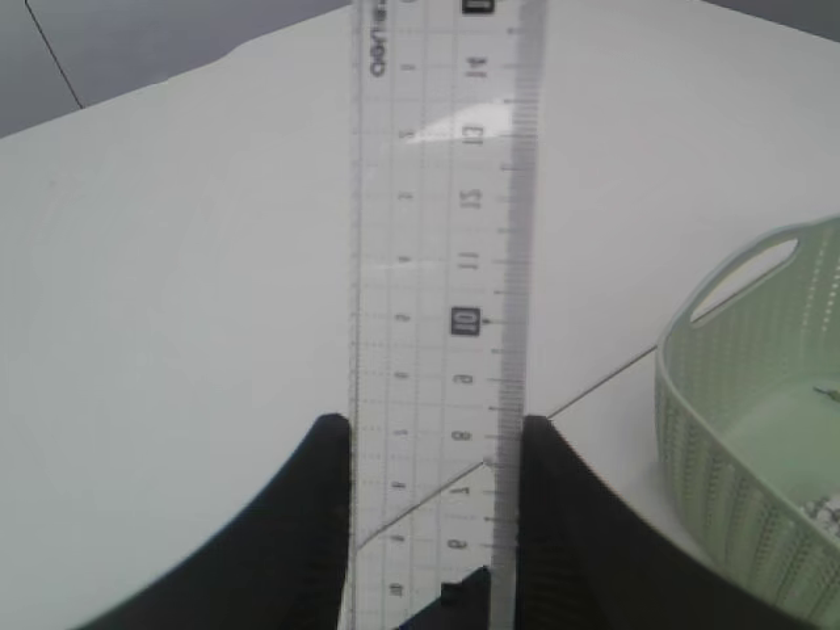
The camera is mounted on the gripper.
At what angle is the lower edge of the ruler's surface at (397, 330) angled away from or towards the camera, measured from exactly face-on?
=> away by 13°
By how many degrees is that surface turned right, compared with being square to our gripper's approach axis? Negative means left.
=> -6
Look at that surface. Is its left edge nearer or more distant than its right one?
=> more distant
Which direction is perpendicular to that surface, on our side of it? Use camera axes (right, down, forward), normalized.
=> (-0.11, 0.20, -0.97)
